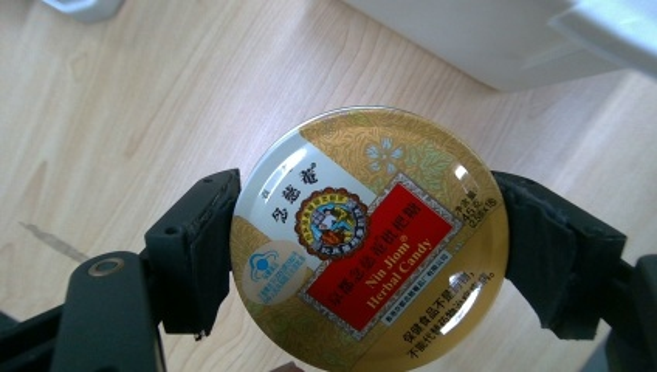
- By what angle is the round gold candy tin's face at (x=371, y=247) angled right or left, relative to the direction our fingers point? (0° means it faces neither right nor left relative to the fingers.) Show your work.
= Normal (right, down, forward): [0.00, 0.12, -0.99]
Fingers: [0.00, -0.32, 0.95]
Result: 0°
